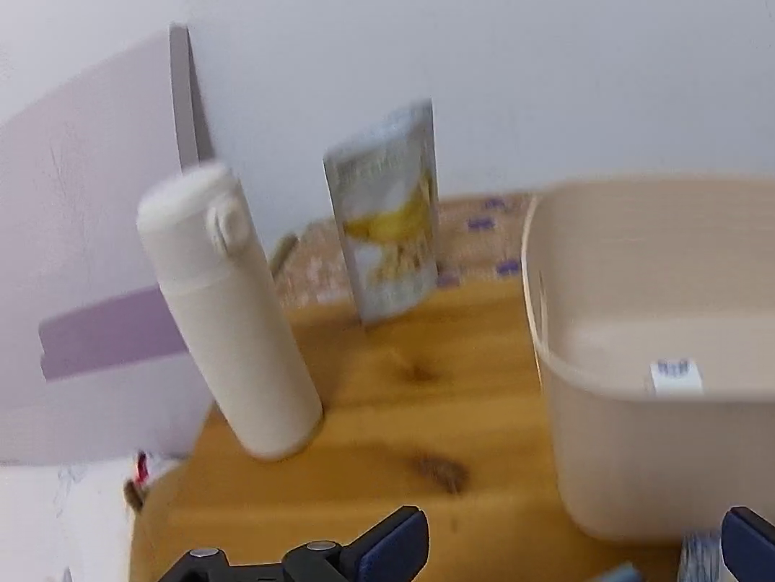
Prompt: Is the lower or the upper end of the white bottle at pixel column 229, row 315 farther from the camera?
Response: Lower

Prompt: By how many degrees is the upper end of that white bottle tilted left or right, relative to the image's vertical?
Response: Left by 23°

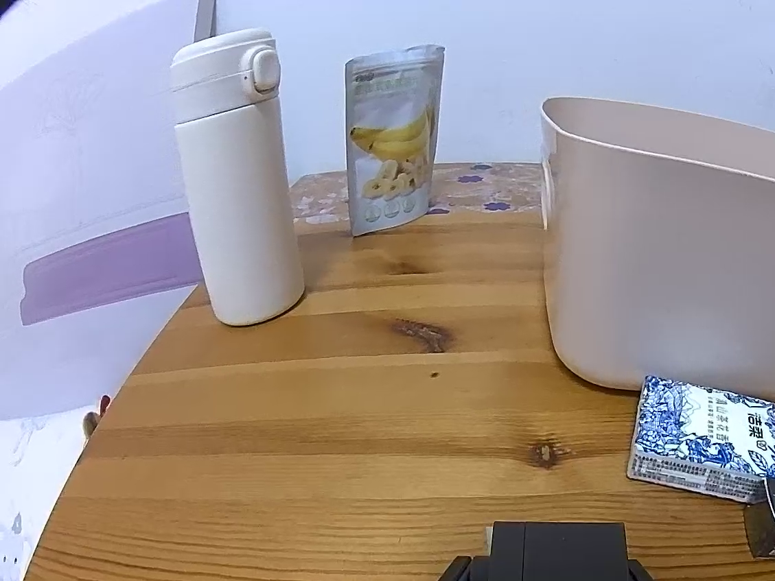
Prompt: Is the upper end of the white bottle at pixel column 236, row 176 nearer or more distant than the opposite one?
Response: Nearer

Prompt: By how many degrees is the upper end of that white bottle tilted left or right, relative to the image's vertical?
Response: Left by 7°

